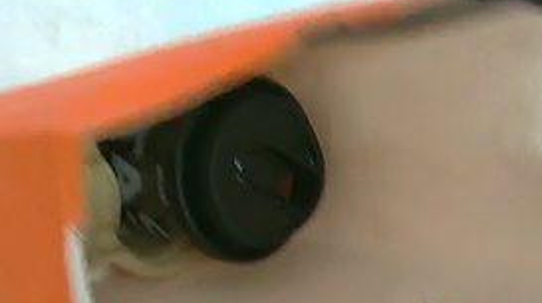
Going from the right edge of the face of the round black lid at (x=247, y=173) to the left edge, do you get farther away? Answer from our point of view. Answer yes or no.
No.

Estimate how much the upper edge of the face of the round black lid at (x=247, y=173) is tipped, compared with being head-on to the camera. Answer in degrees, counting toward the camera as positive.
-2

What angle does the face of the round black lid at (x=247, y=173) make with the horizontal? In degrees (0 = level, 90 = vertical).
2 degrees.

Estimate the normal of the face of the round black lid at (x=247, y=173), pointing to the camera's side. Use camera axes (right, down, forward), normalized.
x=0.65, y=-0.04, z=-0.76

